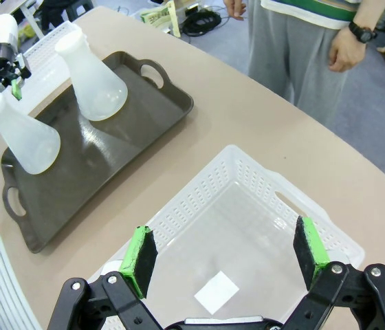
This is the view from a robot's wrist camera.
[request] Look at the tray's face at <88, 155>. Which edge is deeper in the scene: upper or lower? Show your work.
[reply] Normal (right, down, forward): x=-0.17, y=-0.44, z=-0.88
Result: The upper edge.
